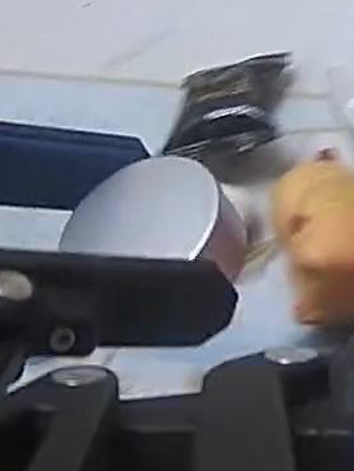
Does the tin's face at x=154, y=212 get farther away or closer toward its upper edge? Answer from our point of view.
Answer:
farther away
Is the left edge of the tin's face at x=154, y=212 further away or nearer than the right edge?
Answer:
further away
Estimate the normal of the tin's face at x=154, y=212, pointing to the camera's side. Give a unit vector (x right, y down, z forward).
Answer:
x=-0.32, y=-0.62, z=-0.72
